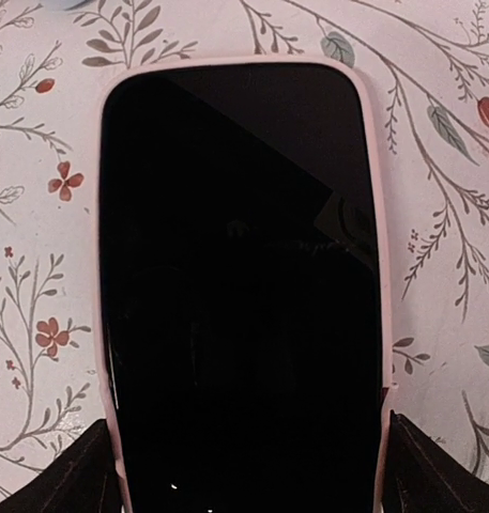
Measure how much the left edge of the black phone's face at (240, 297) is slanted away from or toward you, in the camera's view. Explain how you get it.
Normal (right, down, forward): [-0.01, -0.06, -1.00]
Result: Away by 1°.
